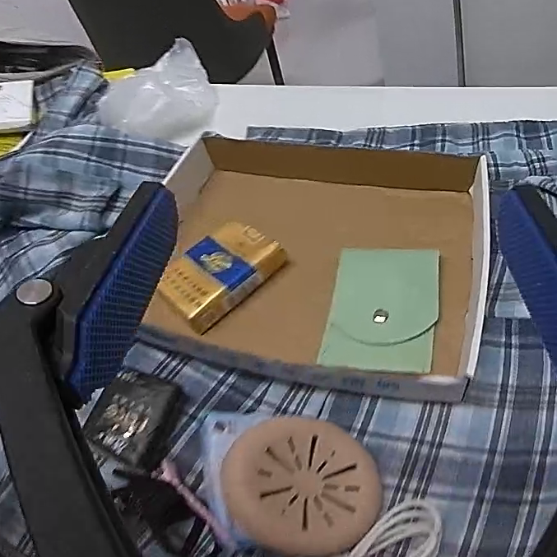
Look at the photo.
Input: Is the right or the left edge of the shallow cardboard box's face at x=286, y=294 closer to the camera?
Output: The right edge.
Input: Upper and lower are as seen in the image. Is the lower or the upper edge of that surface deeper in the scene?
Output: The upper edge.
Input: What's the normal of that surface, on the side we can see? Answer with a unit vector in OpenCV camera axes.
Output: x=-0.19, y=-0.58, z=-0.79
